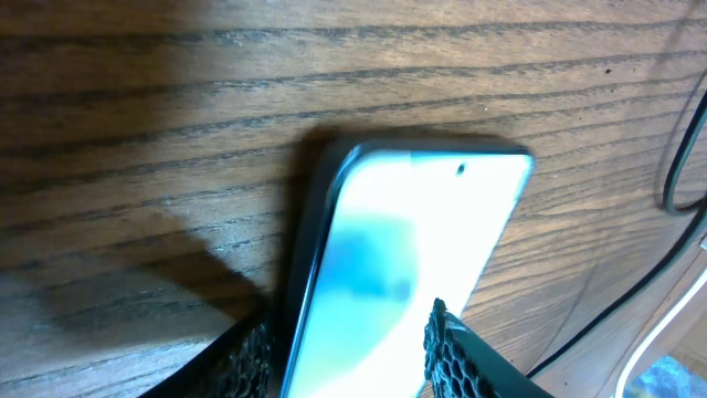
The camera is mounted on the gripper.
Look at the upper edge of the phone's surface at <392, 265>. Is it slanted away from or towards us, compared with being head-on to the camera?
Towards.

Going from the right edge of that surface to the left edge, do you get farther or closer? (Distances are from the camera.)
Closer.

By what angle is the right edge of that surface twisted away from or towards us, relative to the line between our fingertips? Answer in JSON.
{"direction": "away", "degrees": 28}

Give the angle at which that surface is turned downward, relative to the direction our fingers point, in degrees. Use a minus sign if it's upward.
5

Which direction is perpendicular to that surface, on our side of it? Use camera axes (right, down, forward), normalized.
x=0.47, y=0.47, z=-0.75

